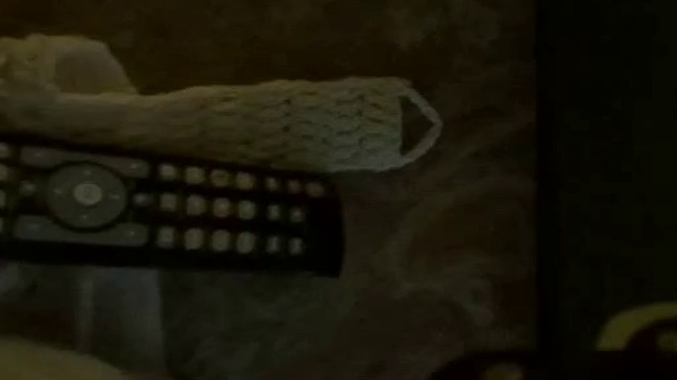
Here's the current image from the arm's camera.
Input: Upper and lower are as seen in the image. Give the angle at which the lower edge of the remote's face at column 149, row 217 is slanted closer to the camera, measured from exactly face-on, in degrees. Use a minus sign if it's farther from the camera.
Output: 22
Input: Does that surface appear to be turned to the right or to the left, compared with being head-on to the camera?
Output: Right.
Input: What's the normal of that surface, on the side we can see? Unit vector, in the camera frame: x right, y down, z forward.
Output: [0.49, -0.36, -0.79]
